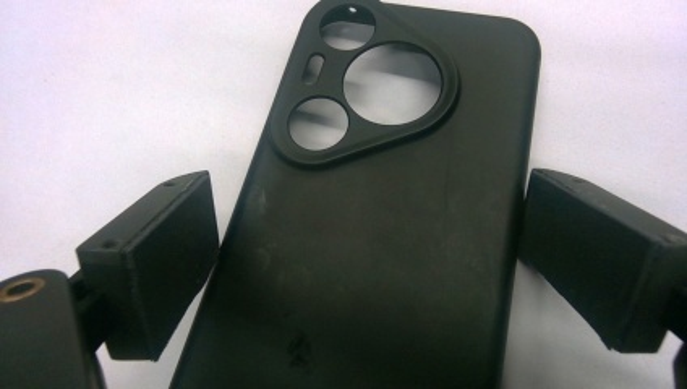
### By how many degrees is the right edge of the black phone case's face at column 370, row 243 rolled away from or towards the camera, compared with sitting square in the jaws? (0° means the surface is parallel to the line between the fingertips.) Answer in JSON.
{"direction": "towards", "degrees": 6}

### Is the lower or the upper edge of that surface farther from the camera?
The upper edge.

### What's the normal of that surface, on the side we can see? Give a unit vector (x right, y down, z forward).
(-0.10, -0.33, -0.94)

